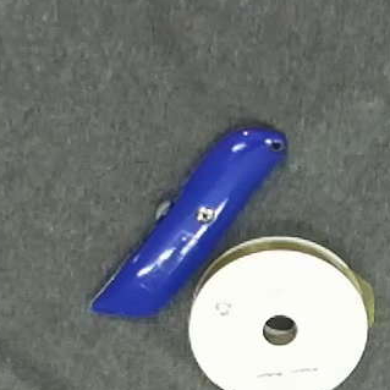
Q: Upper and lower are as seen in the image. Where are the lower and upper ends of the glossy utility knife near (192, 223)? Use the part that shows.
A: (115, 326) and (269, 122)
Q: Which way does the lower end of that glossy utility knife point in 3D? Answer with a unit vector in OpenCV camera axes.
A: x=-0.57, y=0.77, z=0.29
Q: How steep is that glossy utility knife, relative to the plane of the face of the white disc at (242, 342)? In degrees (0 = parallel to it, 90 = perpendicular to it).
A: 2°
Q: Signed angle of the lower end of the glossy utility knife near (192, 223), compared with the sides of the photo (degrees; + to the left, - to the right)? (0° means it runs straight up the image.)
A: 37
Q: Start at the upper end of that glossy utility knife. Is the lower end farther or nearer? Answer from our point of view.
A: Farther
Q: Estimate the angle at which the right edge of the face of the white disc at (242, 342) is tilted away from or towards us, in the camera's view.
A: 2° towards
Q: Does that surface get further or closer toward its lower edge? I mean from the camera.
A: Further
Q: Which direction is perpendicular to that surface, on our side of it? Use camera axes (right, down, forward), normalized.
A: x=-0.08, y=0.34, z=-0.94
